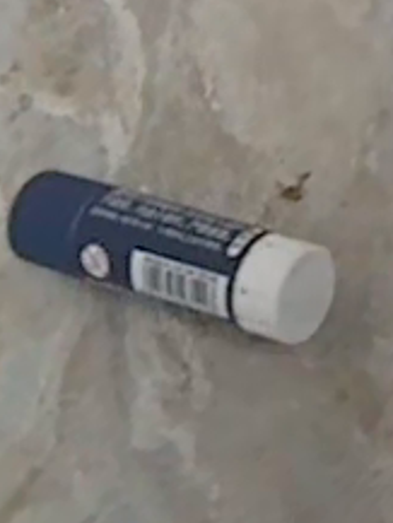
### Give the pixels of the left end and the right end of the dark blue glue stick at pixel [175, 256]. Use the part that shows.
[13, 205] and [329, 305]

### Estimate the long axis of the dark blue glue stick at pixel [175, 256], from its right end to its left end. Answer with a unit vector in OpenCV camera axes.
[-0.76, -0.26, 0.60]

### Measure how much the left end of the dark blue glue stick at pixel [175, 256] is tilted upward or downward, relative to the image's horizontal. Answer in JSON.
{"direction": "up", "degrees": 18}

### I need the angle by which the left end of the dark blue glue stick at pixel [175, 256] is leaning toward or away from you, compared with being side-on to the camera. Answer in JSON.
{"direction": "away", "degrees": 38}

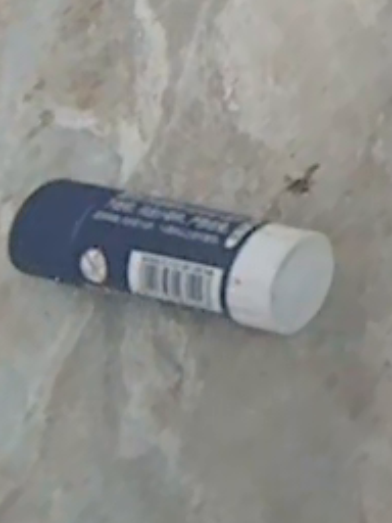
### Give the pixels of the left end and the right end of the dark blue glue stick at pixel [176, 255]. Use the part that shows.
[13, 218] and [328, 290]

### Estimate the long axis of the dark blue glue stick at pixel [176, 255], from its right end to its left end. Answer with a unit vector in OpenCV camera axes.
[-0.73, -0.23, 0.64]

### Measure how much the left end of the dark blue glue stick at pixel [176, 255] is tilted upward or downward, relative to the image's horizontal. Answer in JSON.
{"direction": "up", "degrees": 13}

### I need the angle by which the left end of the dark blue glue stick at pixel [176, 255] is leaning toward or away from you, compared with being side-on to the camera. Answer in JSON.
{"direction": "away", "degrees": 41}

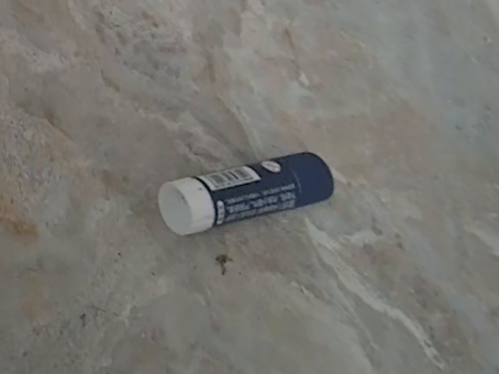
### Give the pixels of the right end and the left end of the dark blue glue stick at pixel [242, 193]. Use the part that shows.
[330, 172] and [160, 213]

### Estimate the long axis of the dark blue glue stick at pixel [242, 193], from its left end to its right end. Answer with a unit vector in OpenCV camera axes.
[0.73, -0.23, 0.65]

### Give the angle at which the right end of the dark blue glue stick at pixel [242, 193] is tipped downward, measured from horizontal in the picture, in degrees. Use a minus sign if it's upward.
-13

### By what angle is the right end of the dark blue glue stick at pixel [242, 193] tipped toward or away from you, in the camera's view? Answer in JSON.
{"direction": "away", "degrees": 40}

